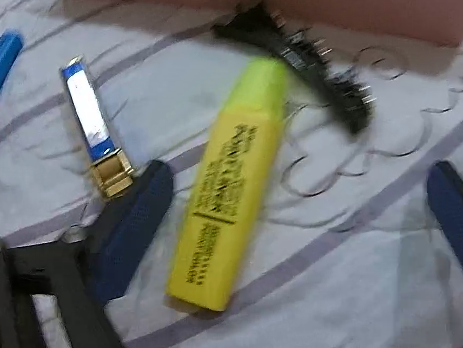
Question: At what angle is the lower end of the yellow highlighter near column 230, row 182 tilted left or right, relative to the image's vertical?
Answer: 17 degrees left.

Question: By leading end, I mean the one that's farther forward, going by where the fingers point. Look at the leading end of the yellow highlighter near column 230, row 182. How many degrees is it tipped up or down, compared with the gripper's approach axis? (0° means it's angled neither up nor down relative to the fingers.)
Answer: 38 degrees up.

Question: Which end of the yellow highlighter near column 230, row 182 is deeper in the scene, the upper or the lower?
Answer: Upper.

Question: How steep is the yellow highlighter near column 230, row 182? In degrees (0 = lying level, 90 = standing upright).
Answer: 2 degrees.

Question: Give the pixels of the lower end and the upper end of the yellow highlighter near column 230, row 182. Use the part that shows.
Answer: column 194, row 304 and column 270, row 58

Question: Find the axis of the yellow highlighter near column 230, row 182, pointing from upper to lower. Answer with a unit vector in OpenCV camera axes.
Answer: x=-0.29, y=0.91, z=-0.29

